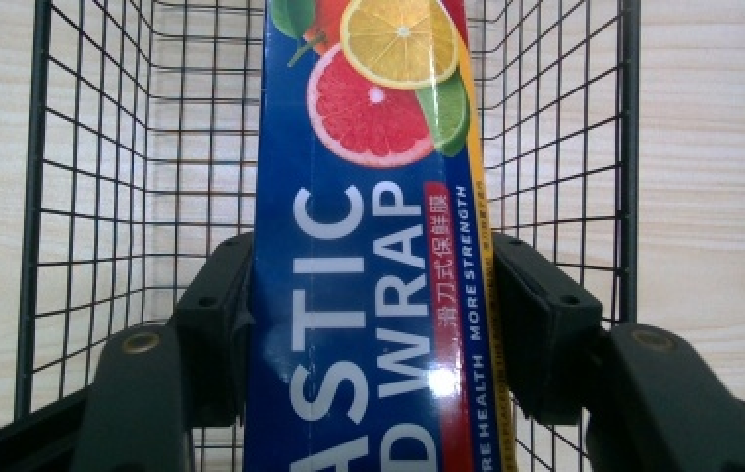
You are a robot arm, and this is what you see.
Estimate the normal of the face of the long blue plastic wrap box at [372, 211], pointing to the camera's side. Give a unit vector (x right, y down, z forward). [0.13, -0.24, -0.96]
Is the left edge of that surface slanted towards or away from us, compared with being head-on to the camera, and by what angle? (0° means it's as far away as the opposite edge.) towards by 8°
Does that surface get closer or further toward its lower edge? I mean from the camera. closer
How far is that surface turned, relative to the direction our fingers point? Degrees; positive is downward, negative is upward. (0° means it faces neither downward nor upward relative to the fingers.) -31
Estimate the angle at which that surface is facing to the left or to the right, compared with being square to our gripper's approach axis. right by 2°
